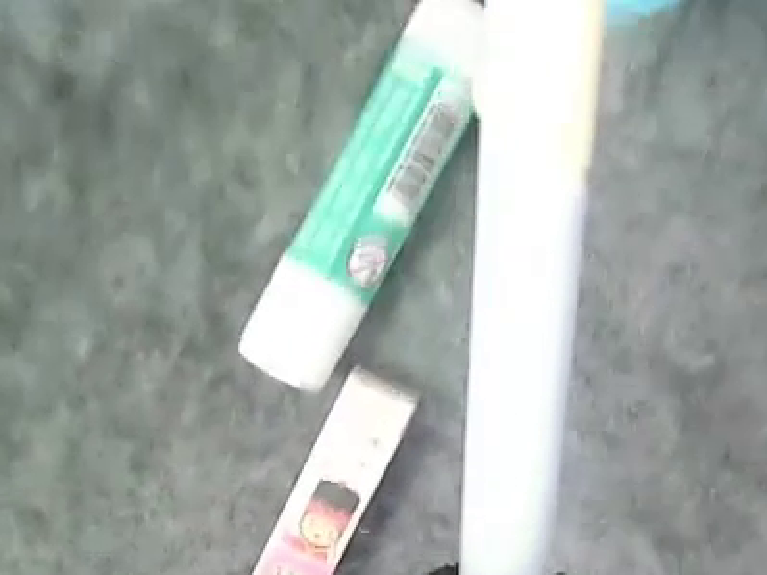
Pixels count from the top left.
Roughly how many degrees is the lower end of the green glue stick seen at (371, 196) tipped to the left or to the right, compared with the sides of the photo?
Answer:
28 degrees to the left
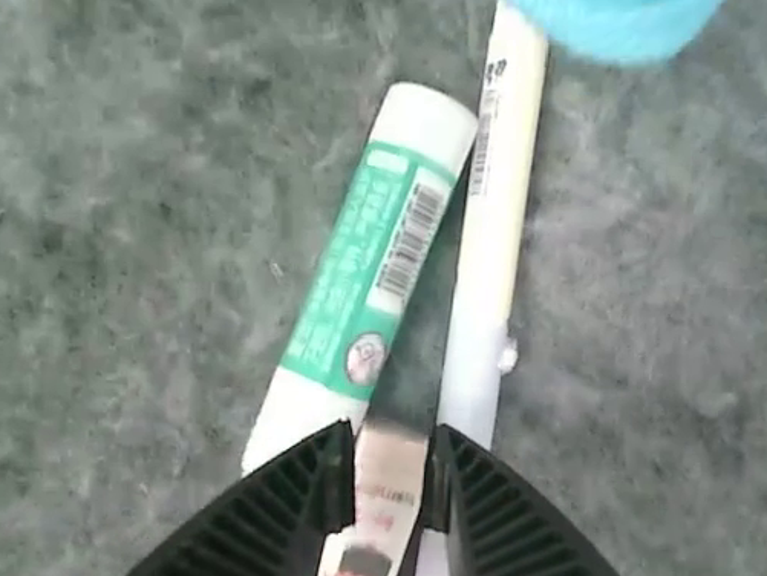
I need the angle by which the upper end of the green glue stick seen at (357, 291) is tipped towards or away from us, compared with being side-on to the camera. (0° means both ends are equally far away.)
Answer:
4 degrees away from us
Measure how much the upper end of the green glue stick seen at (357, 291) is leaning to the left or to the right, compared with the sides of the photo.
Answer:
23 degrees to the right
